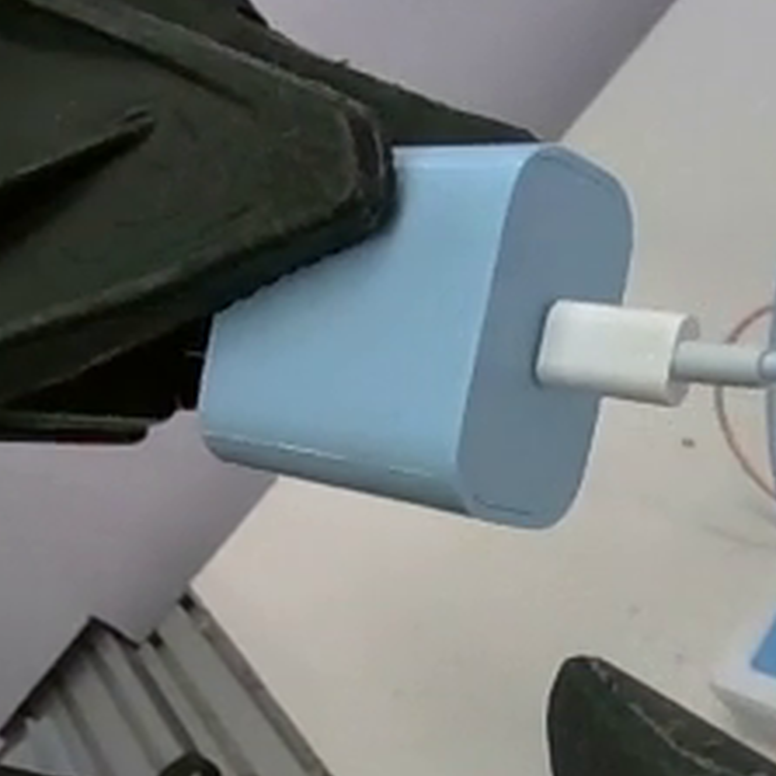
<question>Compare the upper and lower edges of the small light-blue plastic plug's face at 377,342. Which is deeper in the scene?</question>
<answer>Upper</answer>
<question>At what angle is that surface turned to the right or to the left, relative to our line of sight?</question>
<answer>36 deg left</answer>
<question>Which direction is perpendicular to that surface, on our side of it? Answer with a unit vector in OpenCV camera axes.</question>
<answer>x=-0.57, y=-0.14, z=-0.81</answer>
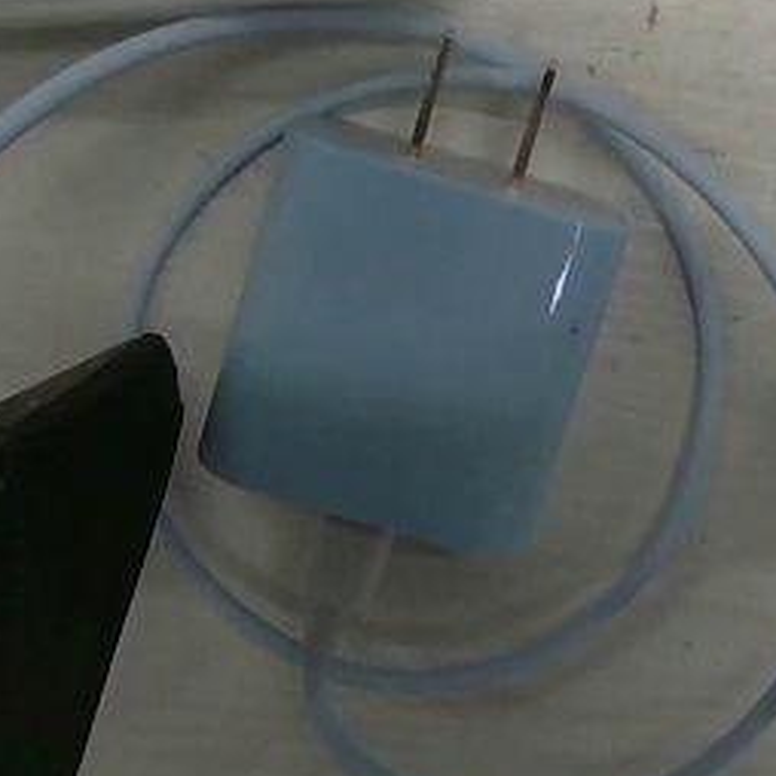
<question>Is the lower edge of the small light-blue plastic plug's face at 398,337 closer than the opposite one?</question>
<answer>No</answer>
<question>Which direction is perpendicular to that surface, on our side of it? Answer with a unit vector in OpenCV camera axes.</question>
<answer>x=-0.15, y=0.26, z=-0.95</answer>
